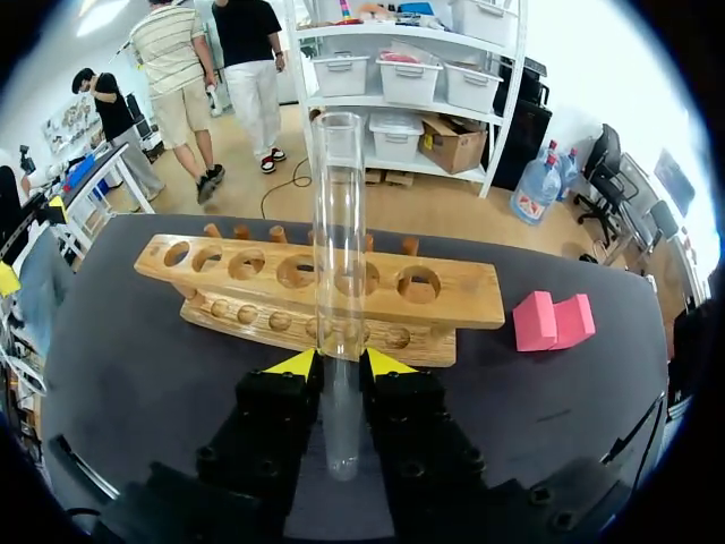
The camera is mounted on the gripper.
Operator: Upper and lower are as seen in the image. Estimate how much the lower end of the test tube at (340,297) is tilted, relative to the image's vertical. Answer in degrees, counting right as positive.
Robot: 0
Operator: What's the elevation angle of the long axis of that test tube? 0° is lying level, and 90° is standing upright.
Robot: 29°.
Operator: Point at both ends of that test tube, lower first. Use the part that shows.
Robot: (342,480) and (341,112)
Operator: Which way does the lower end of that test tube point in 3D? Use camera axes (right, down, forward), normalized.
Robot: [0.00, 1.00, -0.05]
